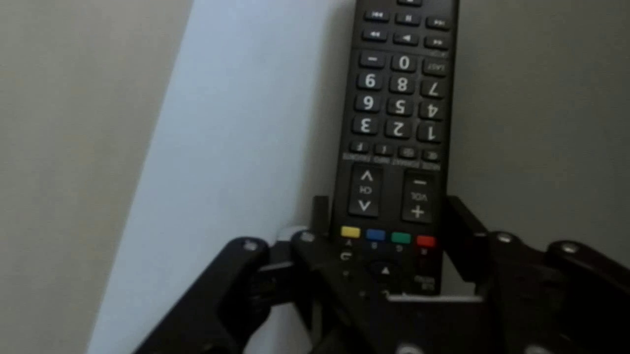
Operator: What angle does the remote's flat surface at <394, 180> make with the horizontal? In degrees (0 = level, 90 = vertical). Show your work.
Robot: Normal (right, down, forward): x=0.00, y=-0.16, z=-0.99
Up: x=0.05, y=-0.10, z=-0.99
Result: 5 degrees
